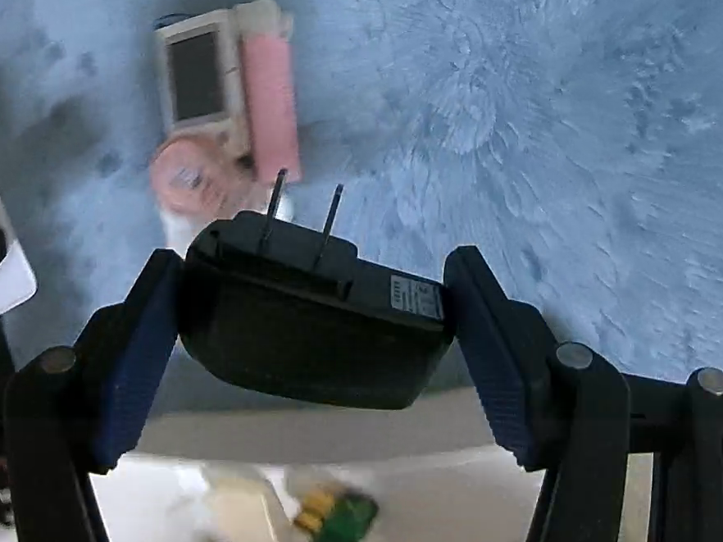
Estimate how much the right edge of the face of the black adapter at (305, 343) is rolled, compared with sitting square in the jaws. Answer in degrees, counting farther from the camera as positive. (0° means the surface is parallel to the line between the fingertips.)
-4
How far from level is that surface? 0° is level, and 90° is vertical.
29°.
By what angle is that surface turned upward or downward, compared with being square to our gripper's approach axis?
4° down.
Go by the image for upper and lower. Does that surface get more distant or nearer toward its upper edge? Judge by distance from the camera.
Nearer.
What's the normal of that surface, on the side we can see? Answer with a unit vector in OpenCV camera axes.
(0.01, 0.58, -0.82)
